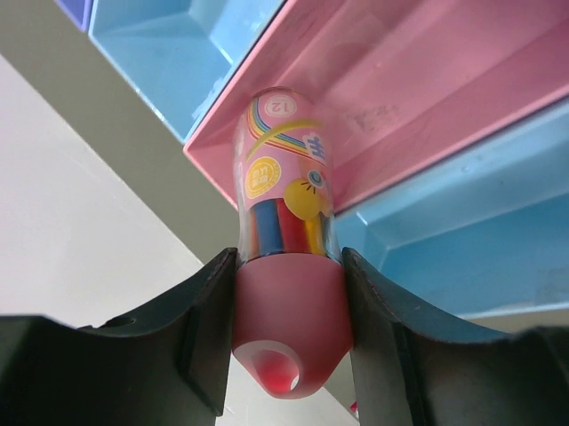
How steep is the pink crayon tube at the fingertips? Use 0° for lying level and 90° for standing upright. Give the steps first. Ends: lower x=300, y=397; upper x=273, y=89
Axis, upper to lower (right, down, forward): x=0.07, y=0.85, z=-0.52
Up: x=-0.52, y=0.57, z=-0.63
Result: 51 deg.
